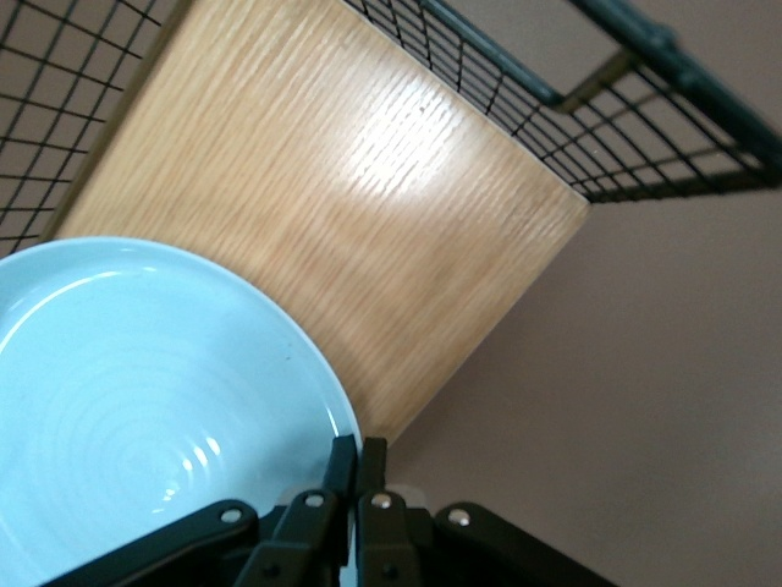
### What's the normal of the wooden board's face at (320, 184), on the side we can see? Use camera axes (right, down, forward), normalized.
x=-0.07, y=0.17, z=-0.98

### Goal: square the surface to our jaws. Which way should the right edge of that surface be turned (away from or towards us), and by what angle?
turn it away from us by 4 deg

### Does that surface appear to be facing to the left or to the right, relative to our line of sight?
to the left

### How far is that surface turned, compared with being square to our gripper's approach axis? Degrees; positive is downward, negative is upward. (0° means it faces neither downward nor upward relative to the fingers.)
3

